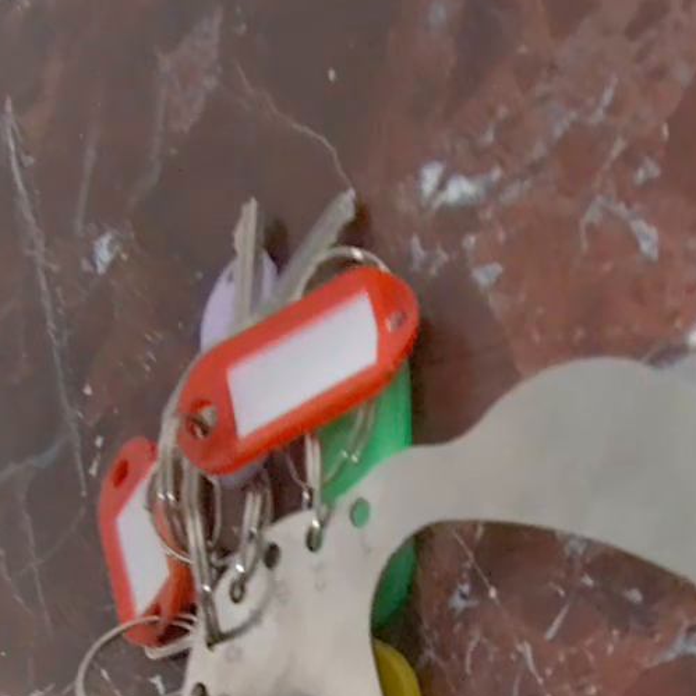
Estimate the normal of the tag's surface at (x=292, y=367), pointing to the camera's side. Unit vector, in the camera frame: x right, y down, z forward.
[-0.57, -0.45, -0.69]

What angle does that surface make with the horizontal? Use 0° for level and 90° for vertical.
11°.

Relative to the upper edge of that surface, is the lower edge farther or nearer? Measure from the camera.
Nearer.

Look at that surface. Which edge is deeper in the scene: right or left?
The left edge.

